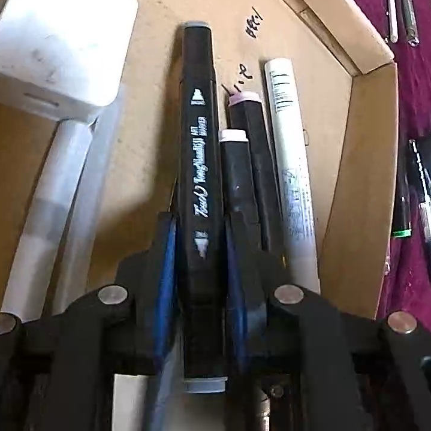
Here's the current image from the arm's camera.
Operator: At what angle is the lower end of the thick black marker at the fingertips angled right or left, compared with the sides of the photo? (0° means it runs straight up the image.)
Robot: Right by 1°
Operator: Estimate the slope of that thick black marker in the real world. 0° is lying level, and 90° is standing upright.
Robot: 10°
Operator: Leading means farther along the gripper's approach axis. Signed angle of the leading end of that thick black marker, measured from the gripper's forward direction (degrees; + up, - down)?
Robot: 44
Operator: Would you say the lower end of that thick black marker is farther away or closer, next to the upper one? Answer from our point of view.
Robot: Closer
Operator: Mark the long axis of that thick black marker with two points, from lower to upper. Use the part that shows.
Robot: [202, 379] and [197, 22]
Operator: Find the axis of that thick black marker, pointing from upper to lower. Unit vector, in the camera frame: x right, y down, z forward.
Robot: [0.03, 0.96, -0.29]
